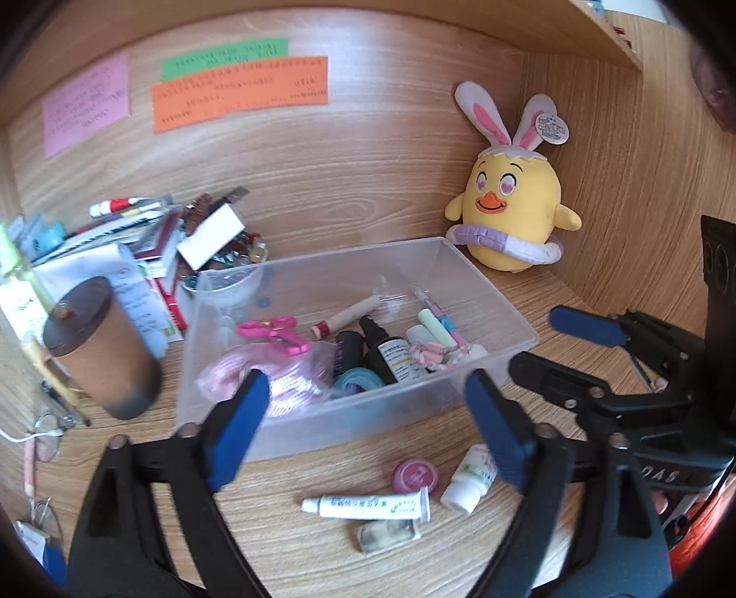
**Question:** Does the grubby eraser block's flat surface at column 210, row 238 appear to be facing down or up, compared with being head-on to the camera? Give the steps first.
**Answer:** Normal (right, down, forward): x=0.42, y=0.37, z=-0.83
Result: Down

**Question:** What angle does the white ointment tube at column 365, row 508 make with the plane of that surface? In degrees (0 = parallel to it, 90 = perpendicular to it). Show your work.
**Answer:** Ends: right column 429, row 504; left column 301, row 505
Axis, left to right (right, down, forward): x=0.99, y=-0.08, z=-0.07
Other normal: x=0.42, y=0.37, z=-0.83
Result: 26°

